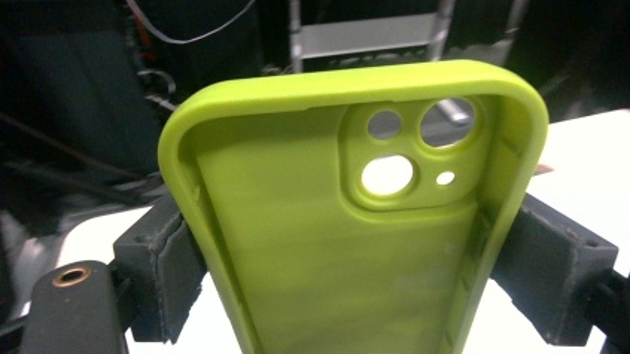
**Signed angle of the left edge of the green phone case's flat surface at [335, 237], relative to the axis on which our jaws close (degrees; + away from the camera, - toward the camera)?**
-2

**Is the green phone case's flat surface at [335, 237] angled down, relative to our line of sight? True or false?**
True

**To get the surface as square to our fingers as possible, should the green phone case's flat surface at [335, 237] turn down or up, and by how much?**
Turn it up by 13 degrees

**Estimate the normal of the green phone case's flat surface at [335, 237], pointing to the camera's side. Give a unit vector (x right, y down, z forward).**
x=0.03, y=0.51, z=-0.86

